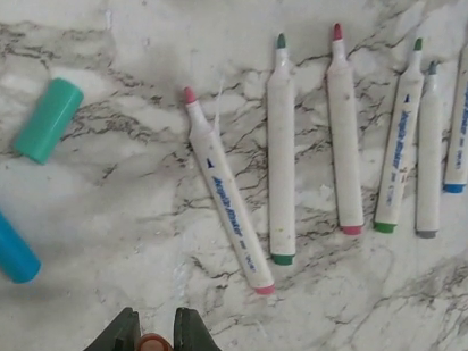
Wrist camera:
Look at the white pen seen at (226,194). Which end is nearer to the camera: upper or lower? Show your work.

Ends: lower (265,296); upper (185,88)
Axis, upper to lower (right, down, forward): [0.33, 0.88, 0.34]
Result: upper

